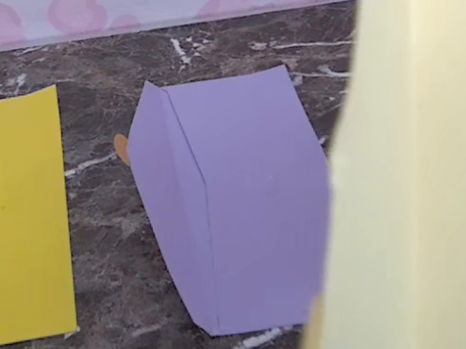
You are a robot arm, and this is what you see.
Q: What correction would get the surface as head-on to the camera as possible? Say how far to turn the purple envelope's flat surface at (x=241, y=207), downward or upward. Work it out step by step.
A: Normal (right, down, forward): (0.06, -0.67, -0.74)
Result: turn it down by 39 degrees
